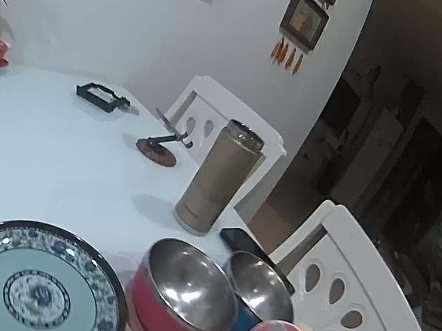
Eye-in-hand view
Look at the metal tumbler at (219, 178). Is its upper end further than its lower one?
No
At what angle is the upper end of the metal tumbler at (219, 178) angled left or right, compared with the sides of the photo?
31° right
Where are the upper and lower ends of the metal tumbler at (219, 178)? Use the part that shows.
(248, 127) and (188, 228)
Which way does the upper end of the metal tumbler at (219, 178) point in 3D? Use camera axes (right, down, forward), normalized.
x=0.52, y=-0.81, z=-0.27
